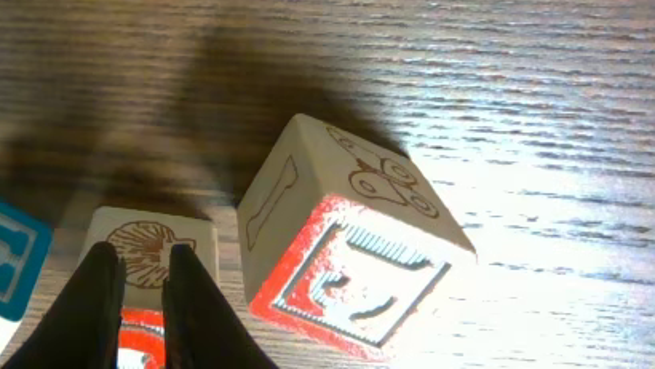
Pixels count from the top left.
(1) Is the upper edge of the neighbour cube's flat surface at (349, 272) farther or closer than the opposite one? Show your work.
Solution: Normal (right, down, forward): [0.22, 0.46, -0.86]
Result: Closer
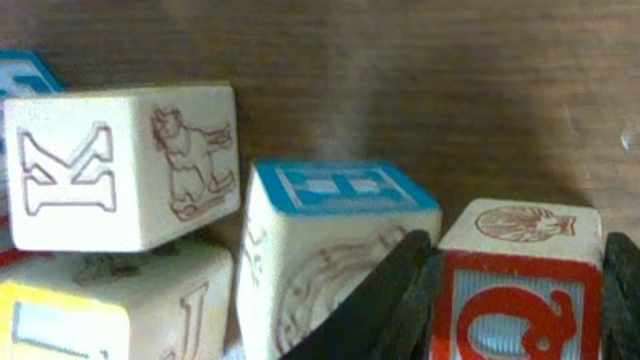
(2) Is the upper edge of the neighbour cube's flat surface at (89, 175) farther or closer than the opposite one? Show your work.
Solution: Normal (right, down, forward): [-0.46, 0.23, -0.86]
Result: Closer
